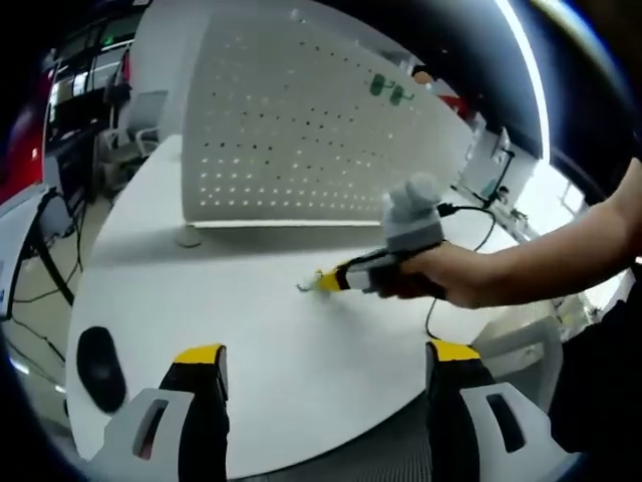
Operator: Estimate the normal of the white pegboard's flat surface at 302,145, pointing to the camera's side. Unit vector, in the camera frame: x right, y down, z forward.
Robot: x=0.41, y=0.64, z=-0.65
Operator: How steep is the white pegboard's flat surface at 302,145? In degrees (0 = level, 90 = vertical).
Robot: 90 degrees
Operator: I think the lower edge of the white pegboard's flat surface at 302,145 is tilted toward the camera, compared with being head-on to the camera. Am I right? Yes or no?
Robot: No
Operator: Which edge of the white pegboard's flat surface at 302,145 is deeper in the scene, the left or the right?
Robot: Right
